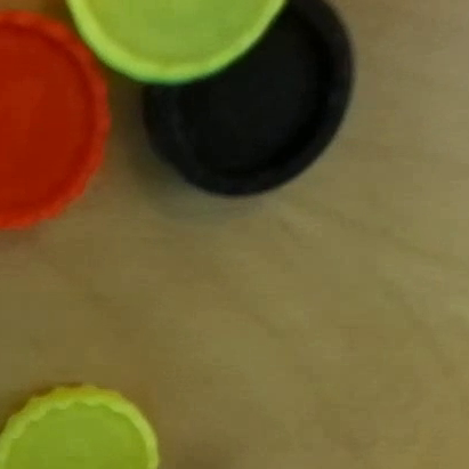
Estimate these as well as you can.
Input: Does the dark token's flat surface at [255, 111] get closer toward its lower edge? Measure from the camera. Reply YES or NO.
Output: NO
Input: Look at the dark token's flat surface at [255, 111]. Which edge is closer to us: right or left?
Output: Left.
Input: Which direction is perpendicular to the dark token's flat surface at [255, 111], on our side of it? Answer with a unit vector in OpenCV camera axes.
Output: (0.37, 0.26, -0.89)
